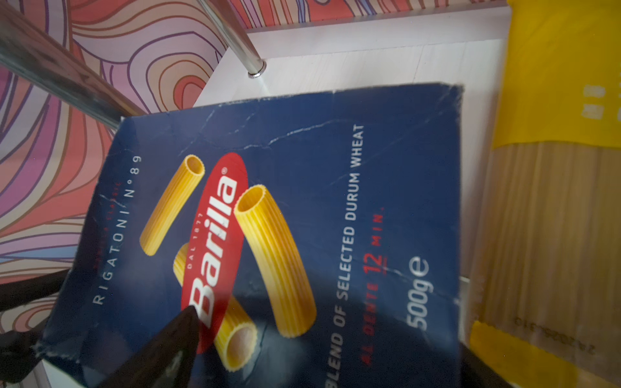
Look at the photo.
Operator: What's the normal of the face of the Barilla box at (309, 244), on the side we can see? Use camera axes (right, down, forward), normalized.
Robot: (-0.37, -0.29, -0.88)
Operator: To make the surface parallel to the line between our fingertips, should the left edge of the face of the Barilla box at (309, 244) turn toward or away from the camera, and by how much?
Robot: Turn it 25 degrees toward the camera.
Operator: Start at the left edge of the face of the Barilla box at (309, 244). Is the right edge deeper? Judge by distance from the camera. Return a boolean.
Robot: False
